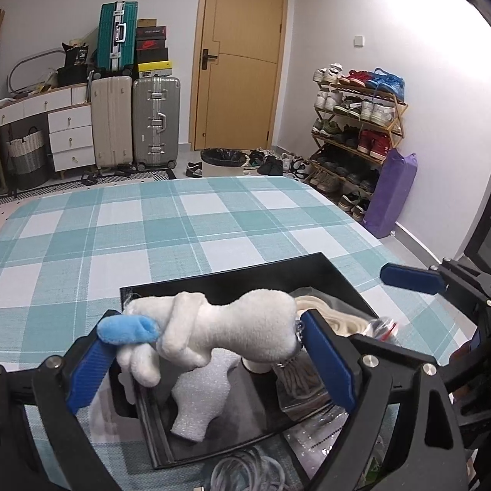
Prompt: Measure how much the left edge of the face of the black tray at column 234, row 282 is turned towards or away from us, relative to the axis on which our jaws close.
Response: Towards by 18 degrees

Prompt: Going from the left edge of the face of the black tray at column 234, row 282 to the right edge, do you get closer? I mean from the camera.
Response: No

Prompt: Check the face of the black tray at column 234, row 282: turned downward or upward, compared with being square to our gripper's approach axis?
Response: Down

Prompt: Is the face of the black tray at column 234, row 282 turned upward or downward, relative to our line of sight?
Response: Down

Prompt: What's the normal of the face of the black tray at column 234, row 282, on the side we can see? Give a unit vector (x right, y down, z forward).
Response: (0.42, 0.49, -0.76)

